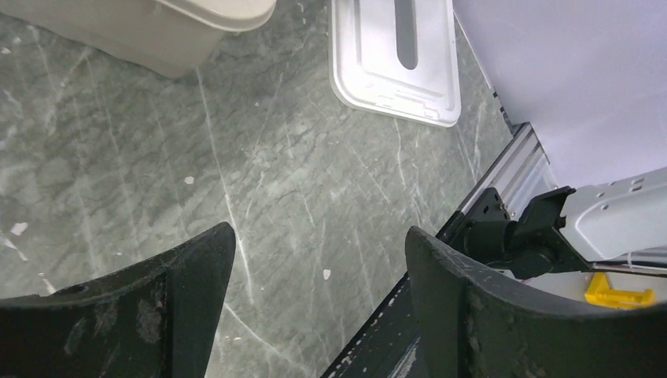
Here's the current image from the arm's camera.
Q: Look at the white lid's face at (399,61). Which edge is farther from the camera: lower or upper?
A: The upper edge.
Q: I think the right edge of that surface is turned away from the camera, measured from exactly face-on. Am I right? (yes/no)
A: Yes.
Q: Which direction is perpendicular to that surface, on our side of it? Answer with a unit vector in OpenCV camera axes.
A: [0.54, -0.10, -0.84]
